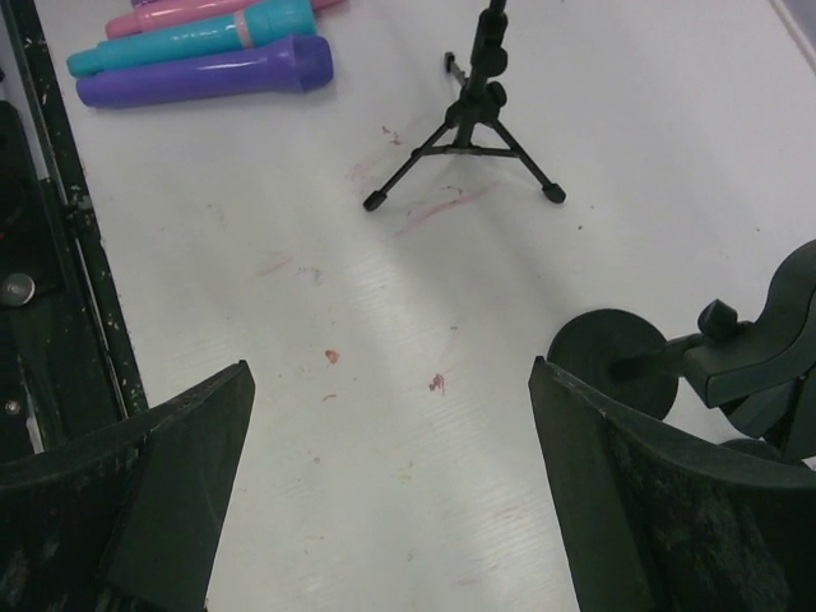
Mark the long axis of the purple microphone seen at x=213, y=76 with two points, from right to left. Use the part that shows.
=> x=332, y=59 and x=78, y=95
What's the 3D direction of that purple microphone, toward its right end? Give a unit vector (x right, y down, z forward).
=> [0.99, -0.11, -0.04]
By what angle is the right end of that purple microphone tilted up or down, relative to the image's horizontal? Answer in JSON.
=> {"direction": "up", "degrees": 8}
